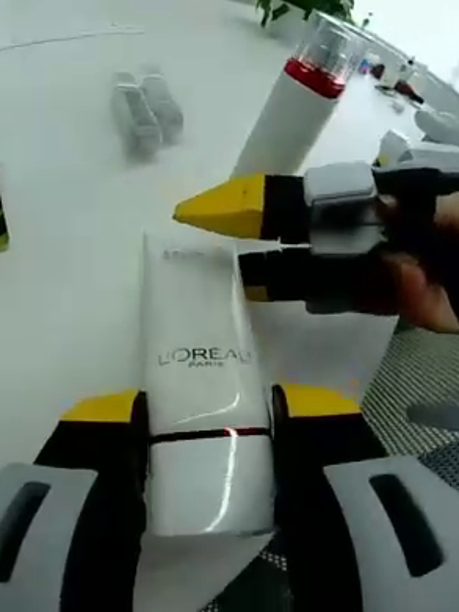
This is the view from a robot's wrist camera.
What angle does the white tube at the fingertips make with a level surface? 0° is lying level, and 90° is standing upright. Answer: 9°.
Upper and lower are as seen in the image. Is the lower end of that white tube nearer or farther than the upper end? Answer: Nearer.
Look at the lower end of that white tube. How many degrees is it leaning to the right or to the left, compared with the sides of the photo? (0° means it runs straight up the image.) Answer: Right by 6°.
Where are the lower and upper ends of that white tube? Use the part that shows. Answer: (220, 537) and (190, 233)
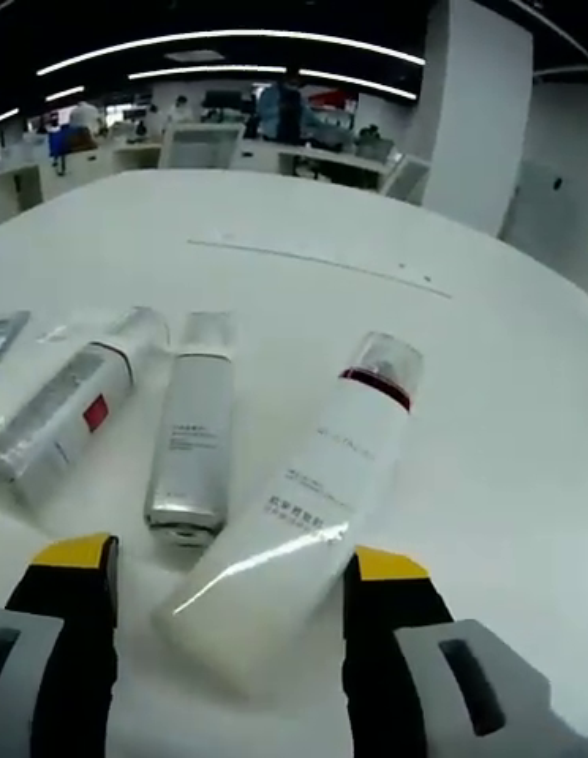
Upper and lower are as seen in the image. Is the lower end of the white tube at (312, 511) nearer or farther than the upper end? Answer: Nearer.
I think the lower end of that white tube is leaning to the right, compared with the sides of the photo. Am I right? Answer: No.
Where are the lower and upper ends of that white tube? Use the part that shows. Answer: (199, 664) and (401, 342)
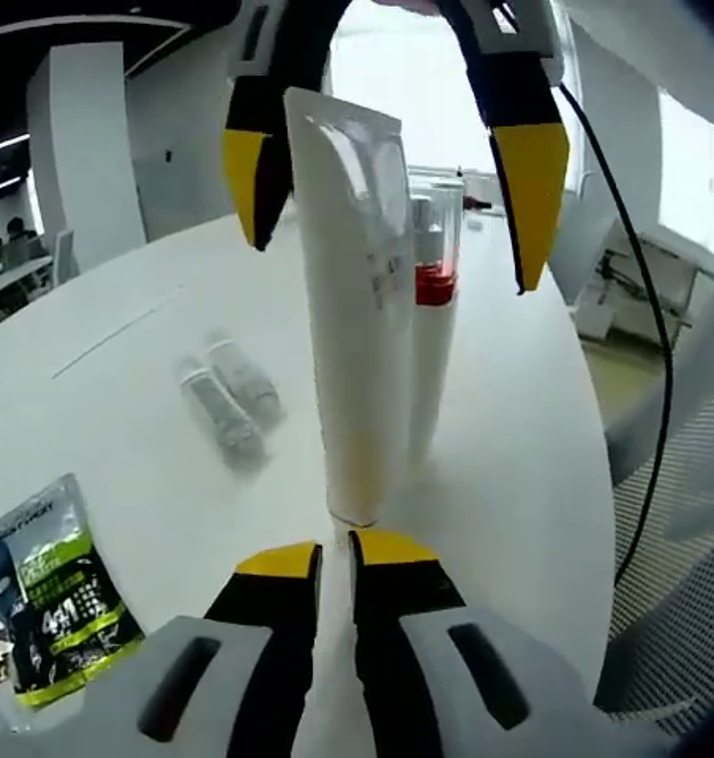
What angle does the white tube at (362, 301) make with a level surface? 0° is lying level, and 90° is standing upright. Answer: 87°.
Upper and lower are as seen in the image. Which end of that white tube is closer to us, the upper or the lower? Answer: Upper.
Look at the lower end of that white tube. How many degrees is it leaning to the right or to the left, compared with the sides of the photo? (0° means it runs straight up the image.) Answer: Right by 3°.
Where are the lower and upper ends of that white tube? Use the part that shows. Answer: (366, 525) and (342, 83)
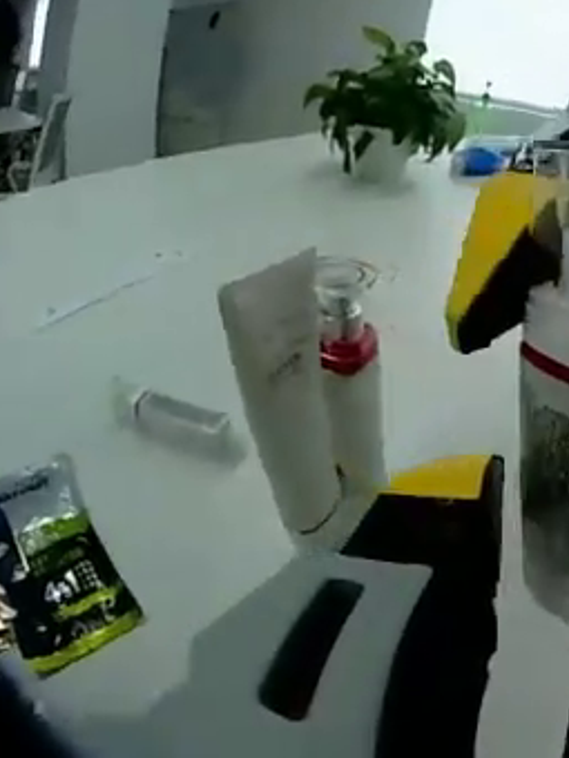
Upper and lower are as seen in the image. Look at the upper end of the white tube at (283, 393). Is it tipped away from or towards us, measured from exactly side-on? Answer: Towards.
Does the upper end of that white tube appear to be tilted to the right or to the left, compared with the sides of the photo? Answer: Left.
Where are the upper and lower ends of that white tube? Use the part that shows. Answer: (266, 251) and (319, 532)
